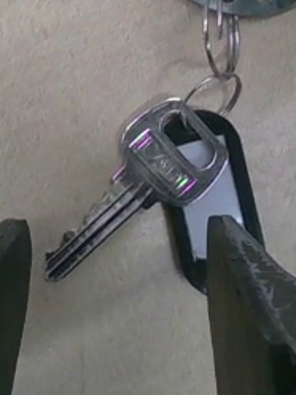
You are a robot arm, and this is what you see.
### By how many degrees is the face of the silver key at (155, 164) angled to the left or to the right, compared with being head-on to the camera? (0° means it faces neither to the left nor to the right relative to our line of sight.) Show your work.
Normal (right, down, forward): (0.15, 0.20, -0.97)
Result: To the right by 9 degrees.

